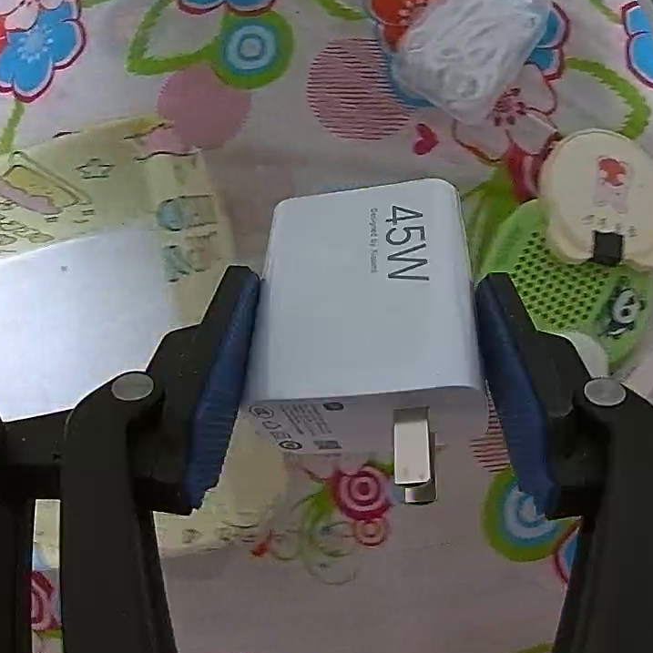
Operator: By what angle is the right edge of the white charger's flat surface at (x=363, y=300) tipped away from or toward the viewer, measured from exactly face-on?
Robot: toward by 11 deg
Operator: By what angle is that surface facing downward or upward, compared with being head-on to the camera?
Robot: up by 33 deg
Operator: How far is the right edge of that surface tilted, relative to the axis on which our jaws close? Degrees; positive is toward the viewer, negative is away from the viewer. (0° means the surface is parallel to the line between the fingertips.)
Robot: 10
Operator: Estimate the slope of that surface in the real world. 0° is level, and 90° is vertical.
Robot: 29 deg
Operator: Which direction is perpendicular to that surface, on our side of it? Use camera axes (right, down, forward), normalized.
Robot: (-0.21, -0.50, -0.84)
